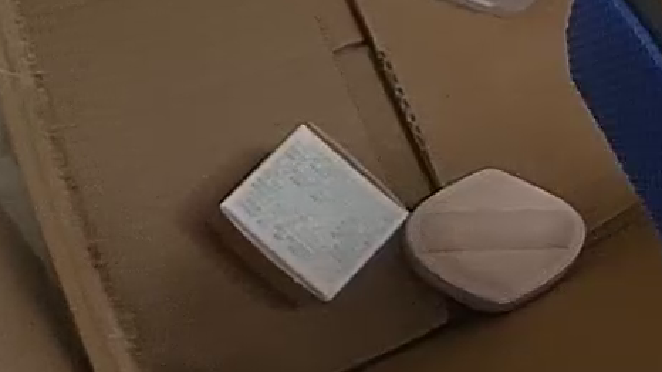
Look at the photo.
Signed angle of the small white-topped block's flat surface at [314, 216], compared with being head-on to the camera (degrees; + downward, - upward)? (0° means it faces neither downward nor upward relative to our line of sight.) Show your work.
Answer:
Normal (right, down, forward): x=0.19, y=-0.17, z=-0.97
Result: -8
